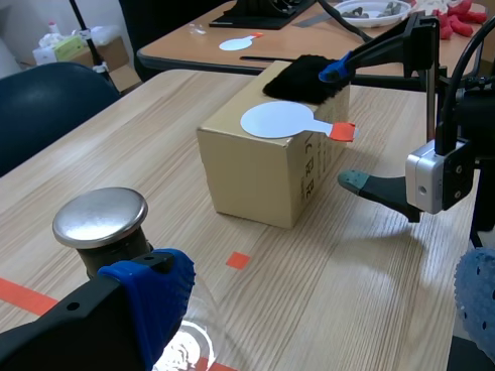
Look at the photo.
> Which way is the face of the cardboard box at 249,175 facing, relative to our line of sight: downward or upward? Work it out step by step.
Normal (right, down, forward): x=-0.47, y=0.54, z=-0.70
Result: downward
